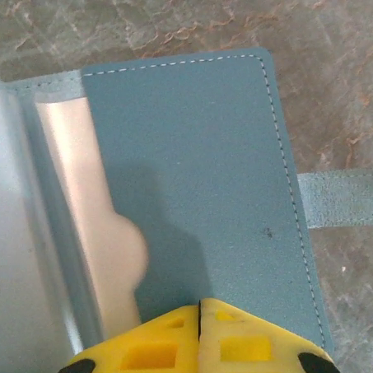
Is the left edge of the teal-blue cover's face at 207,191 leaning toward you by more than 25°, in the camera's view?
no

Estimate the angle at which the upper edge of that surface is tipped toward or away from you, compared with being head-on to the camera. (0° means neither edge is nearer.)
2° away from me

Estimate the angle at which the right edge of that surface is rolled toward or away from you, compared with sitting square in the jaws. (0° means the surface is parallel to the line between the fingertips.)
15° away from me

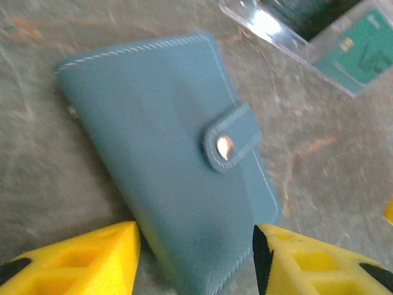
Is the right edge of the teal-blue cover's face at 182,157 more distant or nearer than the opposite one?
more distant

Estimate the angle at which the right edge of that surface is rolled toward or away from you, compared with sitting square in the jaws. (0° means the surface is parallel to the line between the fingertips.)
38° away from me

